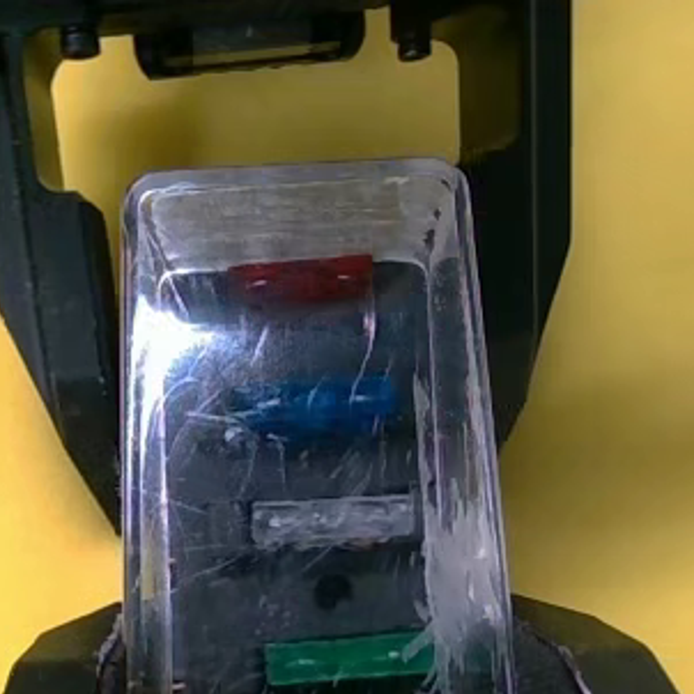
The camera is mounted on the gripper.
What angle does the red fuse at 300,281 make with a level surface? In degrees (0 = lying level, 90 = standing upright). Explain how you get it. Ends: left 229,287; right 371,276
Axis, right to left (right, down, forward): x=-0.99, y=0.06, z=-0.12
Up: x=0.14, y=-0.43, z=-0.89
Result: 4°
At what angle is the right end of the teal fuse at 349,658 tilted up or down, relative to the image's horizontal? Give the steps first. Ends: right 433,650; left 266,666
Result: up by 5°
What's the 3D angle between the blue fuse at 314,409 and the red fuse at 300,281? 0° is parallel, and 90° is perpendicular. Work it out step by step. Ends: right 396,407; left 233,410
Axis, left to right (right, down, forward): x=0.98, y=0.00, z=0.20
Other ends: right 371,276; left 229,287
Other axis, left to right: x=0.99, y=-0.06, z=0.12
Result: 6°
